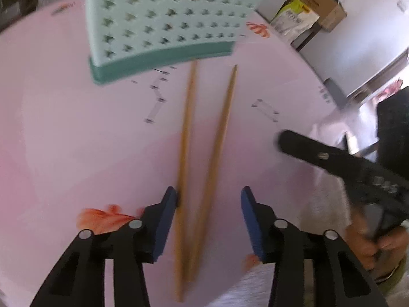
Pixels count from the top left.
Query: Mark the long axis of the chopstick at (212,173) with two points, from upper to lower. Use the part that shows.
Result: (235,64) and (188,280)
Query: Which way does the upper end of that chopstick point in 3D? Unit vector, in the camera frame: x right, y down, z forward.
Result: [0.22, -0.88, 0.43]
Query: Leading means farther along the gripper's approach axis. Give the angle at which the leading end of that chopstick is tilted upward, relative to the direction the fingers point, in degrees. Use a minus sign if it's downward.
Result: 47
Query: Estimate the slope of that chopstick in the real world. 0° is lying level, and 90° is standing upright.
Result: 0 deg.
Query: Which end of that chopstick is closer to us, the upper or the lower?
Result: The lower end.
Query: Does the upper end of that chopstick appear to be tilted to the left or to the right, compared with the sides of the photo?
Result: To the right.
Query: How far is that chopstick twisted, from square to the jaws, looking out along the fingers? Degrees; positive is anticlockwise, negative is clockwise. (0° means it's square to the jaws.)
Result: -16
